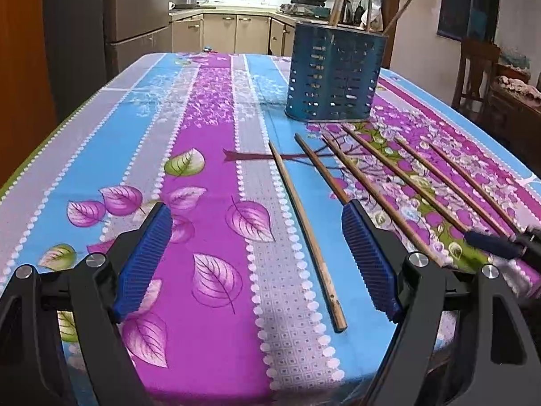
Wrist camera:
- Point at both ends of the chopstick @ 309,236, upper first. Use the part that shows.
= 271,140 and 344,330
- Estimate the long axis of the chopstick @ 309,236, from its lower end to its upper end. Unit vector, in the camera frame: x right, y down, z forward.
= (-0.18, -0.66, 0.73)
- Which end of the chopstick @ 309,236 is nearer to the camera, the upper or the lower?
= Lower.
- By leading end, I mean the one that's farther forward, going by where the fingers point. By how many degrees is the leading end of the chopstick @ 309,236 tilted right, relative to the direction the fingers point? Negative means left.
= -8
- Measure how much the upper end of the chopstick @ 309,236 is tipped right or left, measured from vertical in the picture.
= 21° left.
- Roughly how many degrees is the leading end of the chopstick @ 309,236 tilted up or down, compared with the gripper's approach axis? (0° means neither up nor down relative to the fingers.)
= 11° up.
